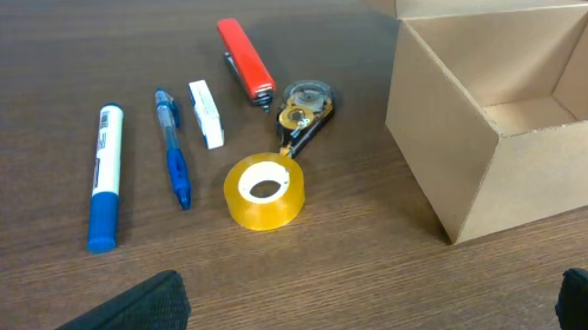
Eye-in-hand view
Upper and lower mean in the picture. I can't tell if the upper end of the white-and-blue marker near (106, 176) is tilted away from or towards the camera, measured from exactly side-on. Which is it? away from the camera
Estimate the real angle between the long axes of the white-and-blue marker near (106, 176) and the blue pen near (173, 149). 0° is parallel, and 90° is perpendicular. 5 deg
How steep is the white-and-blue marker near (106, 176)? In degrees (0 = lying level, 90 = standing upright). 2 deg
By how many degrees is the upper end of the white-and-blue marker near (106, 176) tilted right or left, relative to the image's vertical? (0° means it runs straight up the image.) 5 deg right
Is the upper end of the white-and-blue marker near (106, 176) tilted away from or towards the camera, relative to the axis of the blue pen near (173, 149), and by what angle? 4 deg towards the camera
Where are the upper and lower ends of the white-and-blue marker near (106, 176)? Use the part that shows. (113, 103) and (100, 252)
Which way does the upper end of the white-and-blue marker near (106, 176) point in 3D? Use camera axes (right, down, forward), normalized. x=-0.23, y=-0.73, z=0.65
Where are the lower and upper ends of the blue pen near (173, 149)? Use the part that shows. (185, 209) and (162, 88)
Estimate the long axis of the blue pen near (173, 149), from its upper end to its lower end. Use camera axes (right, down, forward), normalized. x=0.31, y=0.68, z=-0.67
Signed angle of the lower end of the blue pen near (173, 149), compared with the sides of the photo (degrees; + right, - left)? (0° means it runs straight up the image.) 10
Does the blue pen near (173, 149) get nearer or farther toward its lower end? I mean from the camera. nearer
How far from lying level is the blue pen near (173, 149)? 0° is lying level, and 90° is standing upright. 1 deg
